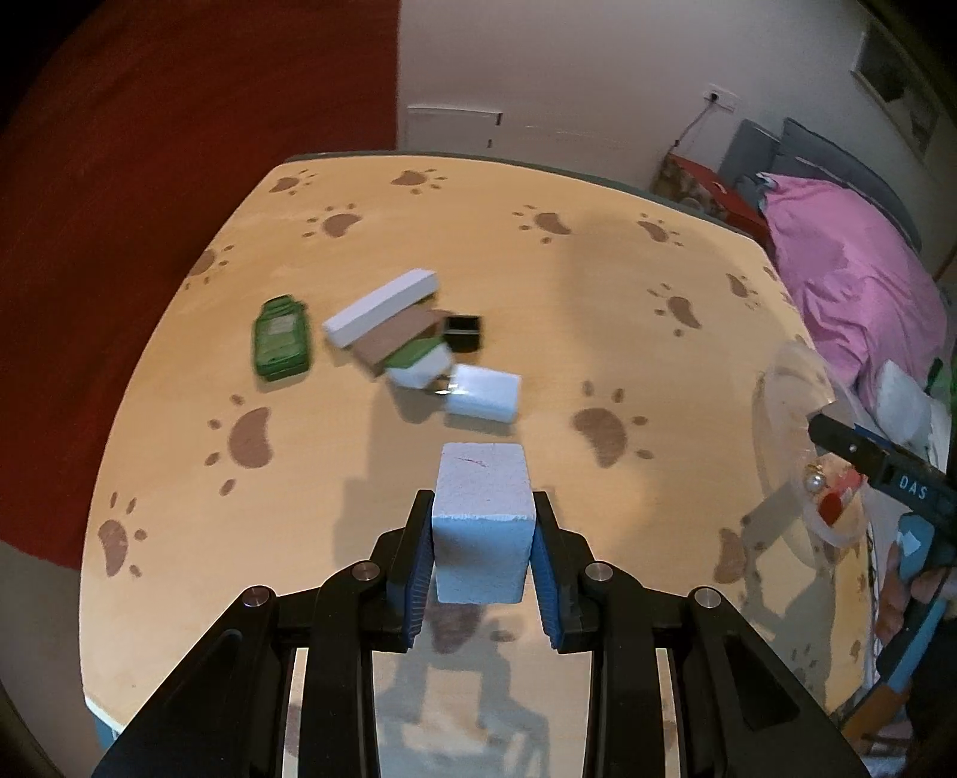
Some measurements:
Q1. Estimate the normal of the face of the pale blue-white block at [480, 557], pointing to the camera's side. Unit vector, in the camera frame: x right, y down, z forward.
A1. x=-0.04, y=0.41, z=-0.91

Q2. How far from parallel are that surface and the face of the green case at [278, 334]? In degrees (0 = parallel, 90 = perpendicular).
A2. 53°

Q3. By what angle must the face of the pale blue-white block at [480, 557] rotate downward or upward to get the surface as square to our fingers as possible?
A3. turn it up by 12°

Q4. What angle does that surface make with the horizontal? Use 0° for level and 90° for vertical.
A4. 55°

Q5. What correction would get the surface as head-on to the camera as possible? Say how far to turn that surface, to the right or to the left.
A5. turn it right by 3°

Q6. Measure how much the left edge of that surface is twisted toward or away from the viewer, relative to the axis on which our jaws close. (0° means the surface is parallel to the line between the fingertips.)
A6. away by 3°

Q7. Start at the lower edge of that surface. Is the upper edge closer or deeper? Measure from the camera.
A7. closer

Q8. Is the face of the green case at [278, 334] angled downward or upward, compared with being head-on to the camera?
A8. up

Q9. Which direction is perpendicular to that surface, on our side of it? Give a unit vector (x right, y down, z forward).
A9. x=0.12, y=-0.46, z=-0.88

